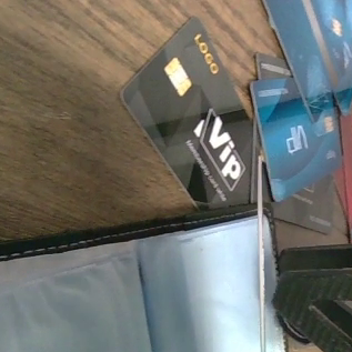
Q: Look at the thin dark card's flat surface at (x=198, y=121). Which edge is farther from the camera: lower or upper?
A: Upper
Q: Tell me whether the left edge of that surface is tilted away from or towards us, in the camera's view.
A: Towards
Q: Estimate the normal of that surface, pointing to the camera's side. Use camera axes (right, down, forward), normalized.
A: (0.71, -0.12, -0.69)
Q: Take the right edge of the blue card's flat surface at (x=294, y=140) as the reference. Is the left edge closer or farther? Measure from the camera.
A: Closer
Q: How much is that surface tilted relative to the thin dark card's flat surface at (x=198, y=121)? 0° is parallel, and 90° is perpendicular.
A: 1°
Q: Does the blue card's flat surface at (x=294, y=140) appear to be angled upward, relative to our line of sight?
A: Yes
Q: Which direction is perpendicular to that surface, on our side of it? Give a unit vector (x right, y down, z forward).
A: (0.72, -0.12, -0.69)
